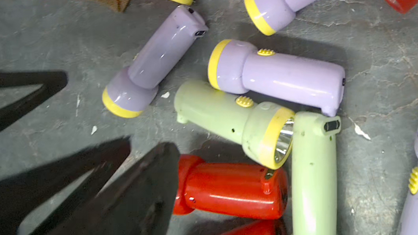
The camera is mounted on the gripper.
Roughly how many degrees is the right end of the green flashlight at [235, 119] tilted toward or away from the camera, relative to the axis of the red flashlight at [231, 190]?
toward by 3°
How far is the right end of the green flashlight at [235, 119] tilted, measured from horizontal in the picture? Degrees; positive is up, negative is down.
-25
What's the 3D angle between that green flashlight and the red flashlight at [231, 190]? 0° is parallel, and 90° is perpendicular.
18°
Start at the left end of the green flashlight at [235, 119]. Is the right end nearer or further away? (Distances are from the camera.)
nearer
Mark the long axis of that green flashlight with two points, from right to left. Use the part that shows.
[291, 146] and [176, 92]
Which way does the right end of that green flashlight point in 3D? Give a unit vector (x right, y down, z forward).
(0.69, 0.35, -0.64)
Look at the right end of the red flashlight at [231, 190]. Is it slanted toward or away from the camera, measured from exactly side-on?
toward
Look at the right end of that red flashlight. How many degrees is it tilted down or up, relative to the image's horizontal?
down by 6°
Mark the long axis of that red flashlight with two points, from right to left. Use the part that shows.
[287, 196] and [171, 184]
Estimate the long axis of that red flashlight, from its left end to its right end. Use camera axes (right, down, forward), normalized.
(0.80, 0.06, -0.60)
